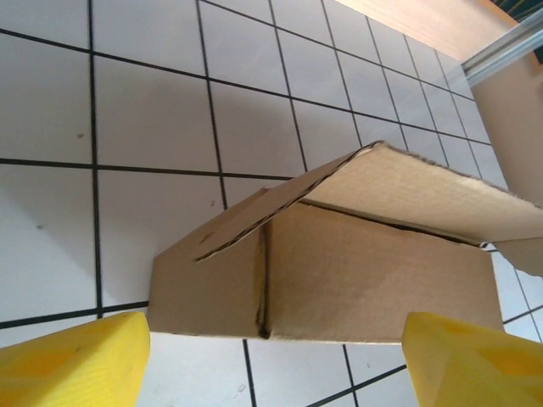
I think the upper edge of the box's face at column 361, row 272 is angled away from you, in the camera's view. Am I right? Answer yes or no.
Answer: Yes
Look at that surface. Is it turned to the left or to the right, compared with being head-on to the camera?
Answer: Right
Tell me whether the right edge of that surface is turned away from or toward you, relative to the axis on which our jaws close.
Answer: Away
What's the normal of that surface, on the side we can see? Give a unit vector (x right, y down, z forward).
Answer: (0.51, -0.25, -0.82)
